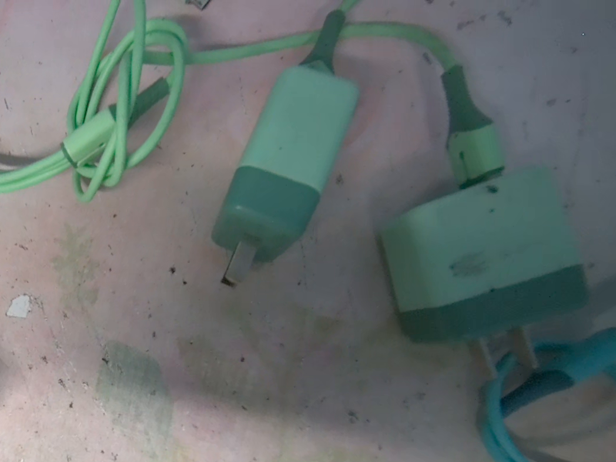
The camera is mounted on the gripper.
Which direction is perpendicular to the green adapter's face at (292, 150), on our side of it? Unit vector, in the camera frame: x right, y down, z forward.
x=0.32, y=-0.26, z=-0.91
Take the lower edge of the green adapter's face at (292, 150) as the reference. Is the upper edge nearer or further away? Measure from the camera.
further away
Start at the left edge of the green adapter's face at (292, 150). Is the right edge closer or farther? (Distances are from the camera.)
farther
